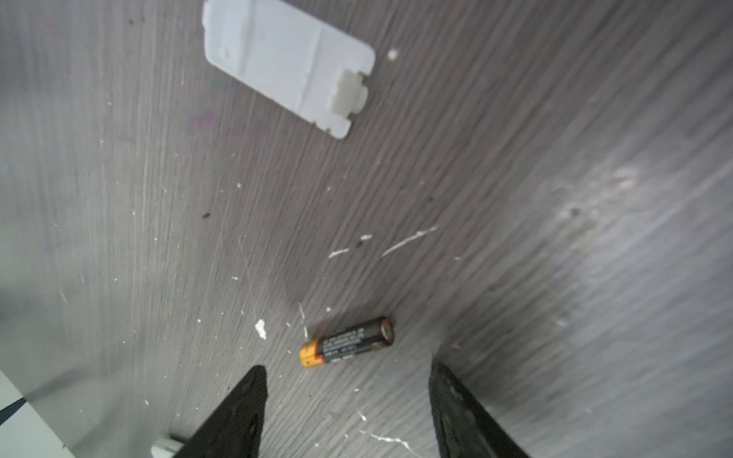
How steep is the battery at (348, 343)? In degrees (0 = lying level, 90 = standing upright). 3°
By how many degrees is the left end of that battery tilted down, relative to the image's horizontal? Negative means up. 19
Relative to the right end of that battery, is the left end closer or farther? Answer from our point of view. farther
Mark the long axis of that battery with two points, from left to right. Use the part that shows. (300, 359) and (393, 328)
